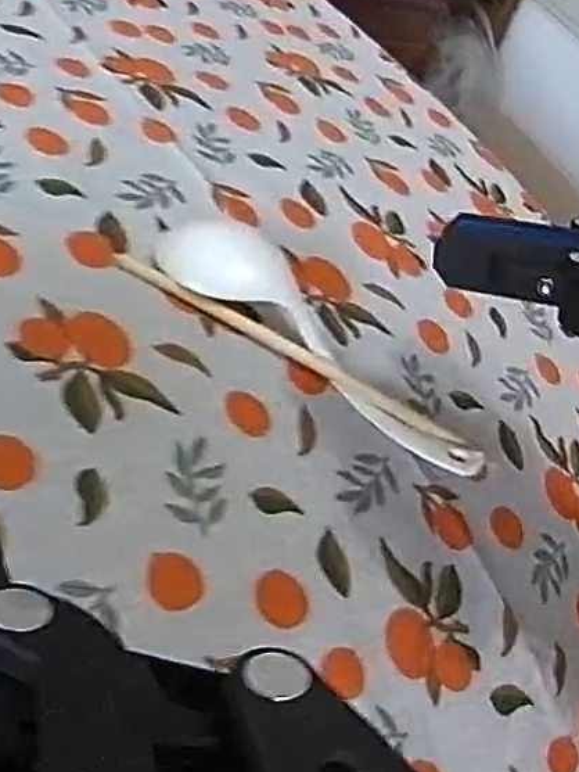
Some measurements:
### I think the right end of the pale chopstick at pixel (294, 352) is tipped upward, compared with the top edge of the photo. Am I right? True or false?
False.

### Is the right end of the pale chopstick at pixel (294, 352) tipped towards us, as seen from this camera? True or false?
False.

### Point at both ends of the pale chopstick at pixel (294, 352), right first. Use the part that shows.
(467, 449) and (114, 258)

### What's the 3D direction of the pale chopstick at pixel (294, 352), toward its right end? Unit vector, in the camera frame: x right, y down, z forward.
(0.88, 0.46, 0.15)

